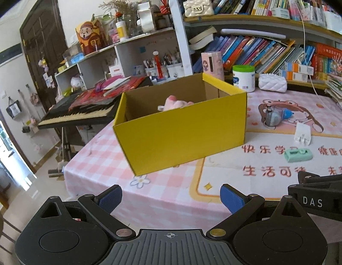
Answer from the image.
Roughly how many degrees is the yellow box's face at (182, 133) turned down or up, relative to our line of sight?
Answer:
Down by 31°.
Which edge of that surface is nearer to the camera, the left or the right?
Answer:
Left.
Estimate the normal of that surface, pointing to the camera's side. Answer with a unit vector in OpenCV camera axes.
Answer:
[0.20, 0.49, -0.85]
